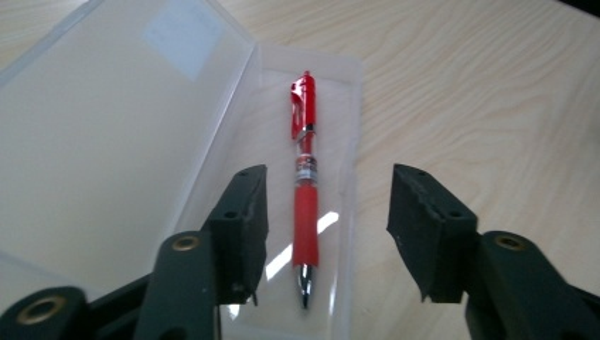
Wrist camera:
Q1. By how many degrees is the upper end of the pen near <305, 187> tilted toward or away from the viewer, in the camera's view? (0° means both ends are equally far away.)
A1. 36 deg away from the viewer

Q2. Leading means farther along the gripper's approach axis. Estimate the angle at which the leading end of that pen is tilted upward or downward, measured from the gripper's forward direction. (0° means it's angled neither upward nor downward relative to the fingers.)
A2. 38 deg upward

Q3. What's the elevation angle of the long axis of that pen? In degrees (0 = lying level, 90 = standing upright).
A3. 2 deg

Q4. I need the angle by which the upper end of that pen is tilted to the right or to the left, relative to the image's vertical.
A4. 1 deg to the left

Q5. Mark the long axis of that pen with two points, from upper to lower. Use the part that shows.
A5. <302, 71> and <307, 308>

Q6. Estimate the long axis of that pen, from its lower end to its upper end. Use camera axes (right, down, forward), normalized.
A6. [-0.01, -0.83, 0.56]

